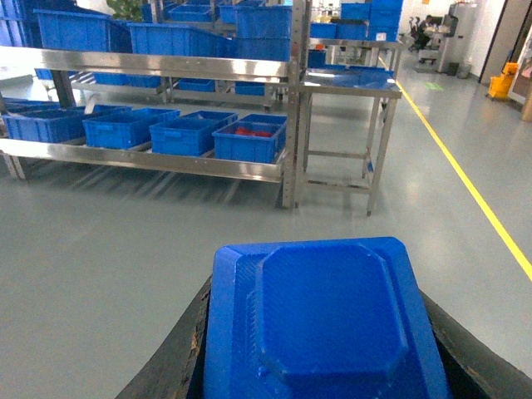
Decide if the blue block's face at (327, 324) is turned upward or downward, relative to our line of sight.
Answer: up
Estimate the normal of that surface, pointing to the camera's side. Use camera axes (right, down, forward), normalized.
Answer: [0.02, -0.55, -0.84]
